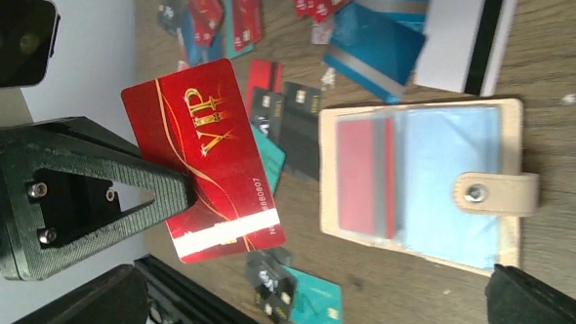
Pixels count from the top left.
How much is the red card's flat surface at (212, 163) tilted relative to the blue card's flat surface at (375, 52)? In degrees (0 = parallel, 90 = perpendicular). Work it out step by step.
Normal (right, down, forward): (-0.13, 0.23, -0.96)
Other normal: (-0.77, 0.08, -0.63)
Result: 43°.

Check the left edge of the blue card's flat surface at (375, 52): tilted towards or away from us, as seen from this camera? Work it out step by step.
Normal (right, down, forward): (-0.77, 0.08, -0.63)
Result: Away from us.

